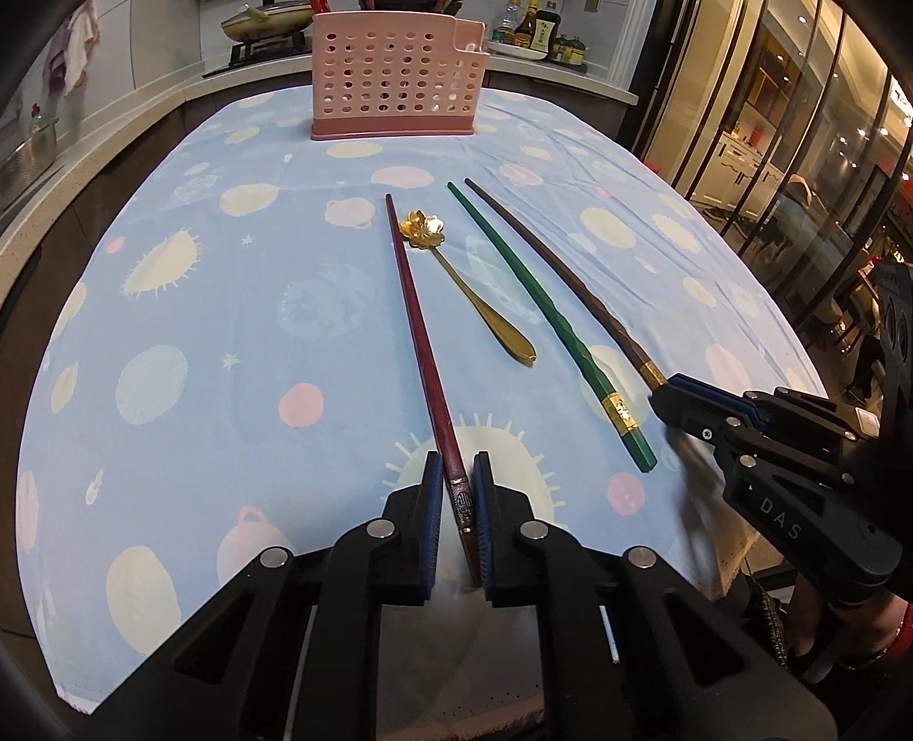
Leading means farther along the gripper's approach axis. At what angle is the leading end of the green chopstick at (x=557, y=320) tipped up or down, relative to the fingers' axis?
43° up.
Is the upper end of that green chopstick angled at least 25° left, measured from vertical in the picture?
Yes.
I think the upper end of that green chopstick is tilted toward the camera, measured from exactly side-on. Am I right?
No.
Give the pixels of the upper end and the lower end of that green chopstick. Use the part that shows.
(x=448, y=182) and (x=650, y=469)
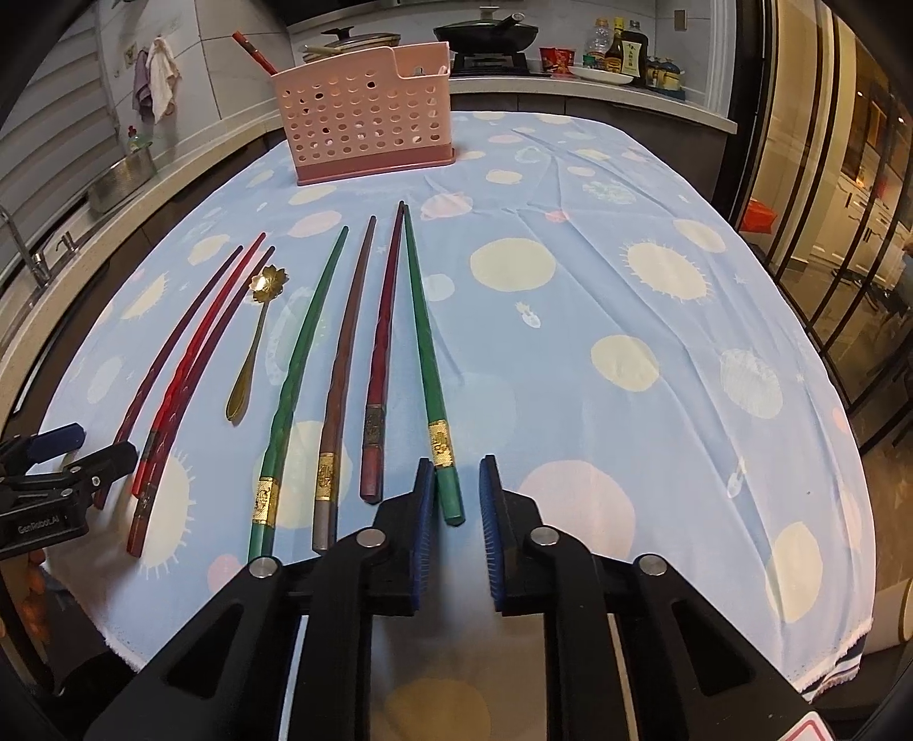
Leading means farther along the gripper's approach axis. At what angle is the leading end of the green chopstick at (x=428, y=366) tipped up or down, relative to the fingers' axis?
38° up.
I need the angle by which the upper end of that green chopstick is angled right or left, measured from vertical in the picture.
9° left.
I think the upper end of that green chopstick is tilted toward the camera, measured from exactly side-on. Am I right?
No.
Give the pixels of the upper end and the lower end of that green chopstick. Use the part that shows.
(x=406, y=206) and (x=455, y=526)
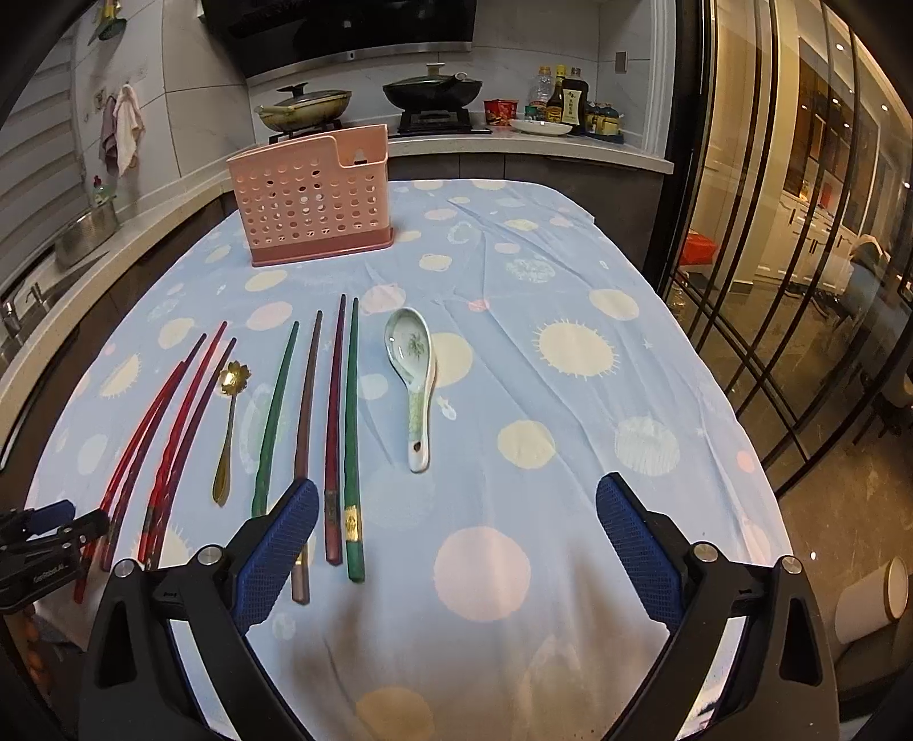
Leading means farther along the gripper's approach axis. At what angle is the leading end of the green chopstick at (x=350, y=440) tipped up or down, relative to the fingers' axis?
30° up.
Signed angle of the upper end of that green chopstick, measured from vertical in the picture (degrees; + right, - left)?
0
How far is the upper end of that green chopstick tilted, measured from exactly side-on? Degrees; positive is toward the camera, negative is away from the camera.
-44
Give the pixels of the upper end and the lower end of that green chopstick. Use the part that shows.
(x=356, y=298) and (x=357, y=582)
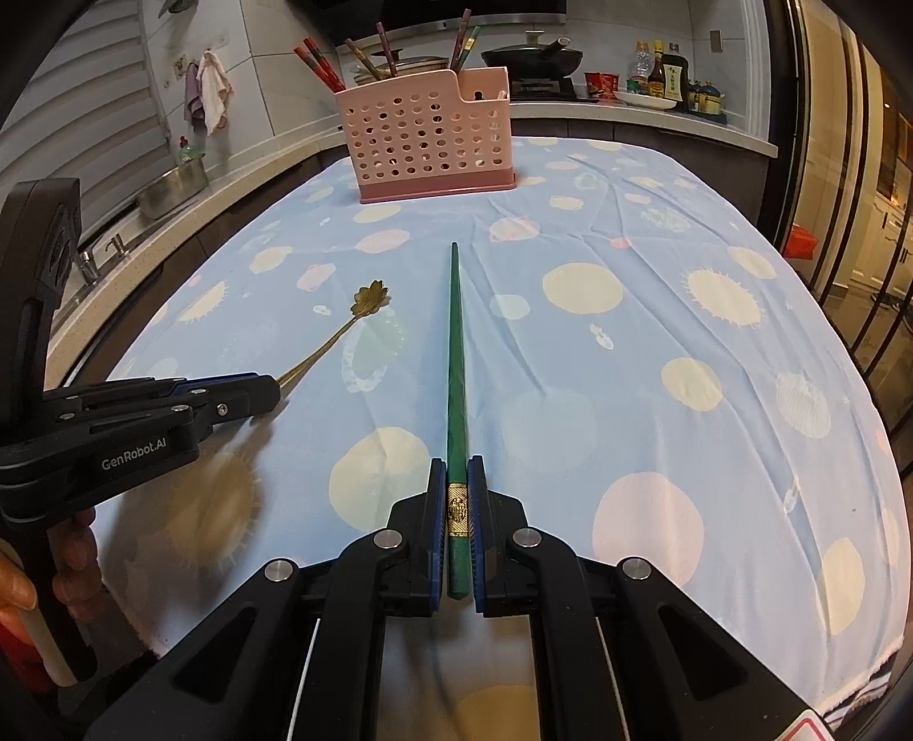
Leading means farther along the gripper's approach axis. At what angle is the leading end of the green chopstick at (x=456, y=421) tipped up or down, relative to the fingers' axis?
29° up.
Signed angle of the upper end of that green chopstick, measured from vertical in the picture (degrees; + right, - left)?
-1
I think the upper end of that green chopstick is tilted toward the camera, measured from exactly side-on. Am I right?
No.
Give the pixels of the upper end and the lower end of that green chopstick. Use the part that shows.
(x=454, y=242) and (x=459, y=598)
